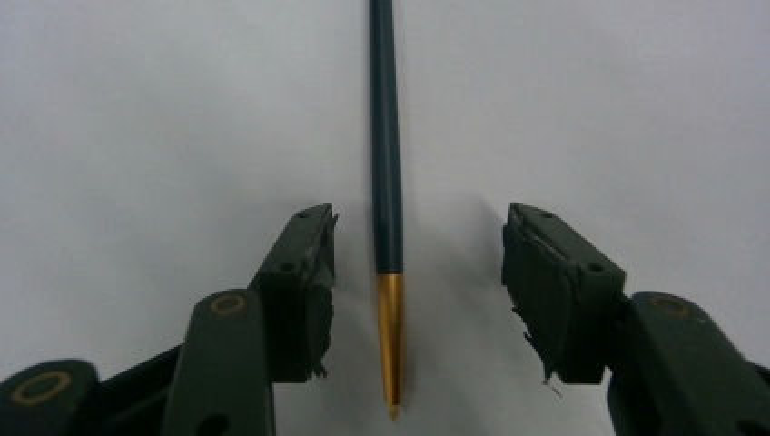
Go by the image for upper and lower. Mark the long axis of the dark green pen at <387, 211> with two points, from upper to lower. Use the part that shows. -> <381, 0> and <394, 418>
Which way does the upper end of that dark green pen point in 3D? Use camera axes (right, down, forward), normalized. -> [-0.03, -1.00, 0.01]
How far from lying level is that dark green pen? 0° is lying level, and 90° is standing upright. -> 1°
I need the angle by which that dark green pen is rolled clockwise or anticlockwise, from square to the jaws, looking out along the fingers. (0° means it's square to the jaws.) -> 2° anticlockwise
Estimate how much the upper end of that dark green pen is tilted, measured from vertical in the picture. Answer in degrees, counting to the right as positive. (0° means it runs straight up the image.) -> -2
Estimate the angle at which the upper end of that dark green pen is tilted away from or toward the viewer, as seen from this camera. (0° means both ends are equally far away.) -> 2° away
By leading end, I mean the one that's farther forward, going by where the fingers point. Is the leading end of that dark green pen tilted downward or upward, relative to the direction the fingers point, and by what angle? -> 71° up
